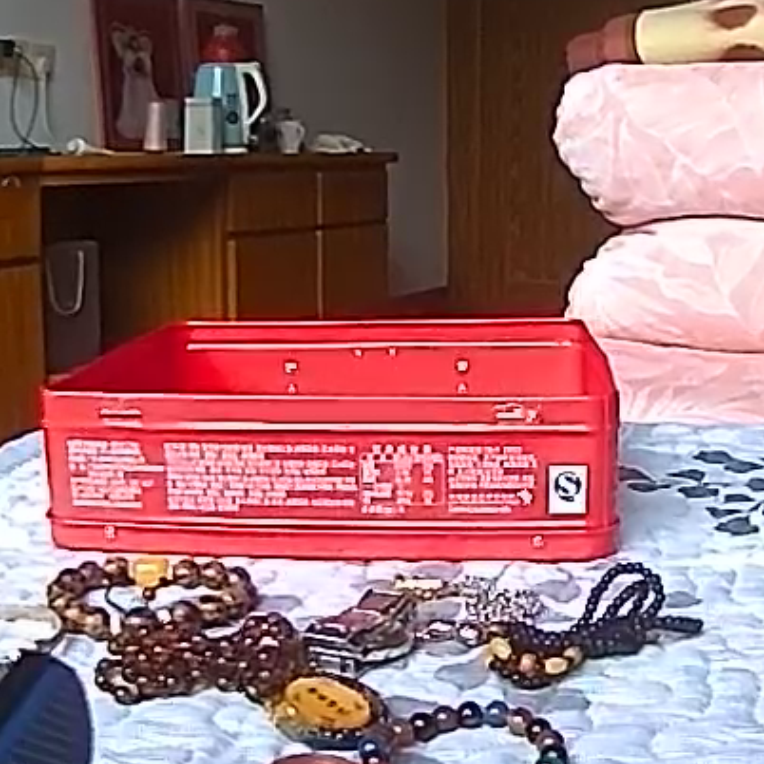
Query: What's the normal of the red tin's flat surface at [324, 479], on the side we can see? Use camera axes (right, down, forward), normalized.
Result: (-0.10, 0.18, -0.98)
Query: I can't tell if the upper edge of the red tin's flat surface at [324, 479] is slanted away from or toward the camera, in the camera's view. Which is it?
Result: toward the camera
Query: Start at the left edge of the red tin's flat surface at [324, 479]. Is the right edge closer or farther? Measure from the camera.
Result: closer
